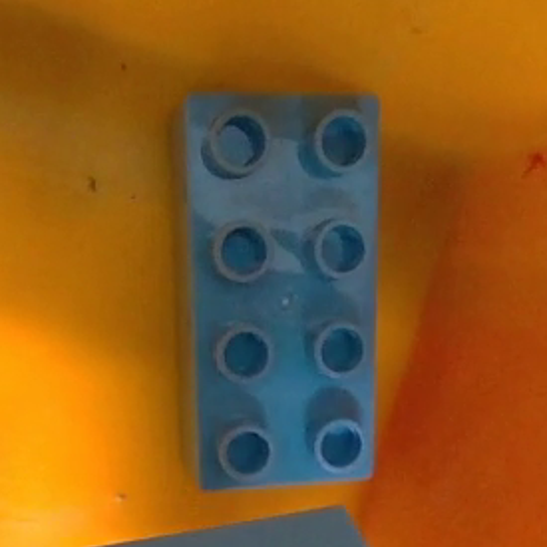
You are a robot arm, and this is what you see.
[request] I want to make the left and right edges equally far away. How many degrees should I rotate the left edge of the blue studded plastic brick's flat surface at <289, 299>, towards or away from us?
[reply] turn it away from us by 10 degrees
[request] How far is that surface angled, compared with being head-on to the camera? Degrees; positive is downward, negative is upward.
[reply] 4
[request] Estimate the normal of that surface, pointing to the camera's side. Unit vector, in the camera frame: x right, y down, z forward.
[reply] (0.15, 0.04, -0.99)
